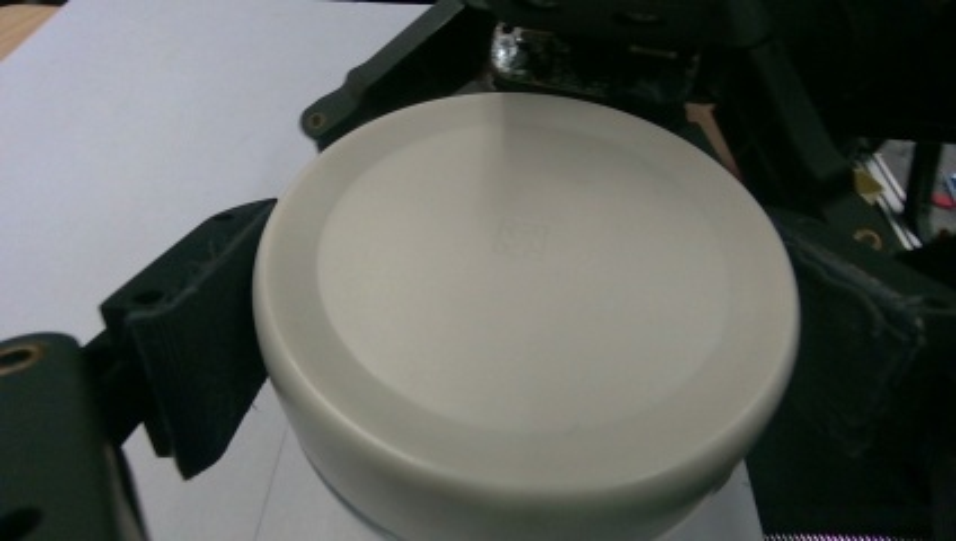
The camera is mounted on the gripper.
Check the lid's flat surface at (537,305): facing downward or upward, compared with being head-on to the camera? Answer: up
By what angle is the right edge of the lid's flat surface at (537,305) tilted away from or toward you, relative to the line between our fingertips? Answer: away by 1°
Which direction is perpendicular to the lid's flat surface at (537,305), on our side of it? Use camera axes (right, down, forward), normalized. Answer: [0.02, -0.58, -0.81]
